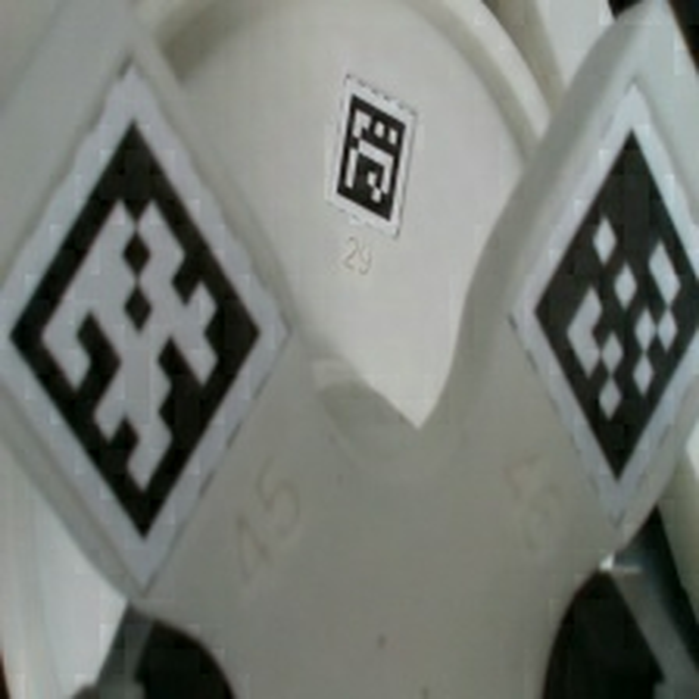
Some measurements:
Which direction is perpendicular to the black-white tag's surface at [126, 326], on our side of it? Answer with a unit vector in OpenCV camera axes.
x=0.24, y=0.17, z=-0.96

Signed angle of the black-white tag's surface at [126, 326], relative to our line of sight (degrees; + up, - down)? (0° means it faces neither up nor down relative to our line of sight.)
-8

